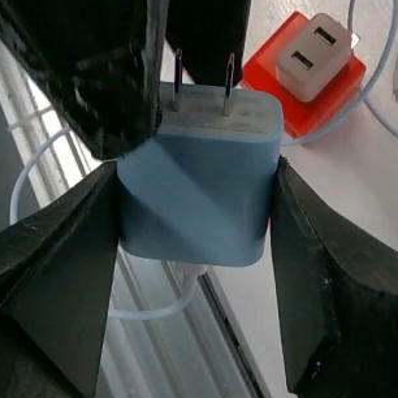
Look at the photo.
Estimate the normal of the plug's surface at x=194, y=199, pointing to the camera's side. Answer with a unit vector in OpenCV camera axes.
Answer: [-0.06, 0.58, -0.82]
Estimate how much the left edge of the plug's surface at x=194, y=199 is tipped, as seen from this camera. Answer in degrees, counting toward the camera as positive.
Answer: -4
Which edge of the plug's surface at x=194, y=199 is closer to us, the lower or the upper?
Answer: Upper
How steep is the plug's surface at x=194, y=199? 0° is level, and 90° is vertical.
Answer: 38°
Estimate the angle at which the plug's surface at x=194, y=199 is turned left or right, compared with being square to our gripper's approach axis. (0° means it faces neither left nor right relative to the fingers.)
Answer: Left by 1°
